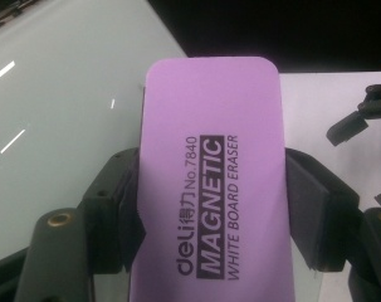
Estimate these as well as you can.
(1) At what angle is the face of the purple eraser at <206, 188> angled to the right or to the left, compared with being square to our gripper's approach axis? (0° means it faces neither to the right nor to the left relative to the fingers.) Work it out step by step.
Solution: Normal (right, down, forward): [0.00, -0.27, -0.96]
Fingers: [-0.03, -0.30, 0.95]
Result: left by 2°
